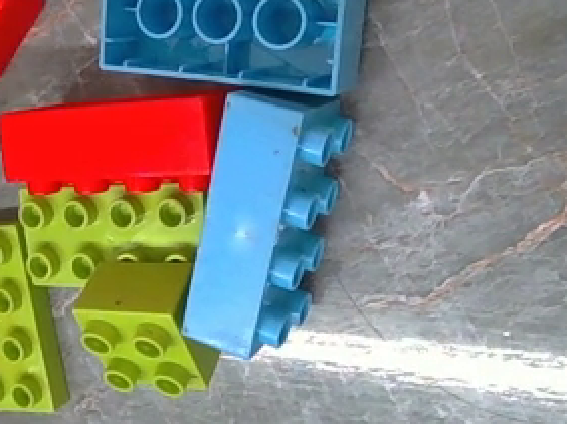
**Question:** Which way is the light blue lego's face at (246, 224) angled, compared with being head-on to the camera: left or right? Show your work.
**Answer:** Normal (right, down, forward): x=-0.32, y=0.22, z=-0.92
Result: left

